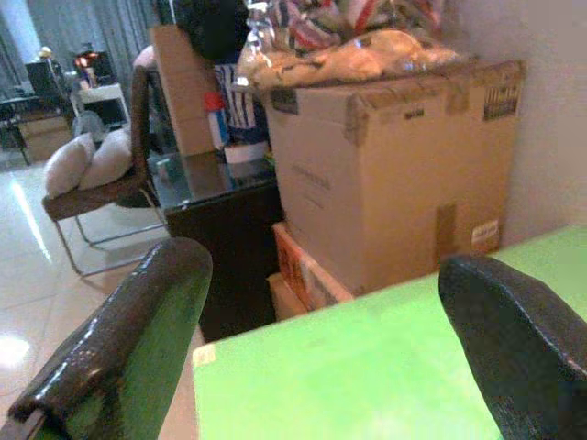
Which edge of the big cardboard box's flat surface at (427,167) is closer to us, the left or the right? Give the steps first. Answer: Normal (right, down, forward): x=0.40, y=0.33, z=-0.85
Result: the left edge
